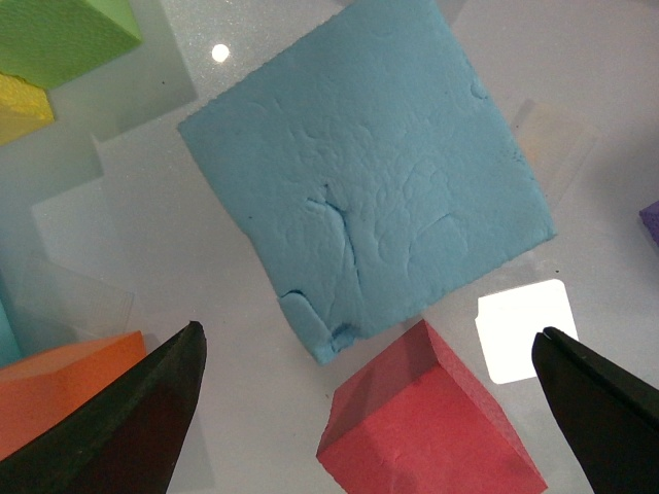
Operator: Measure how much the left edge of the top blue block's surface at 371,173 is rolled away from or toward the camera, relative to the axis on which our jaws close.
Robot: 9 degrees away from the camera
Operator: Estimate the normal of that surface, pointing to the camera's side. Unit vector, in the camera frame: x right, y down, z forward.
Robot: (-0.14, 0.02, -0.99)
